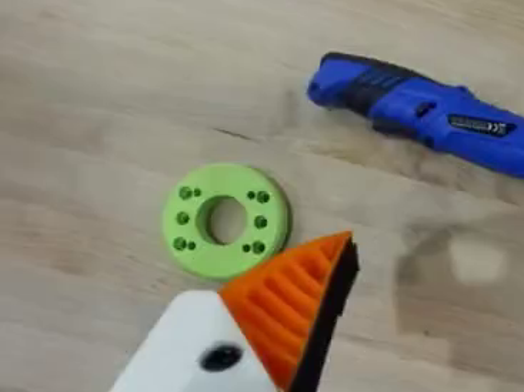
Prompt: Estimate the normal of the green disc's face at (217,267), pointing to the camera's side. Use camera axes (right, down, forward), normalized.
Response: [-0.32, -0.12, -0.94]

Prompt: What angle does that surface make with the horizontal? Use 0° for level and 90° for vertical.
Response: 1 degree.

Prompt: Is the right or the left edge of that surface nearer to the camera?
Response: The right edge.

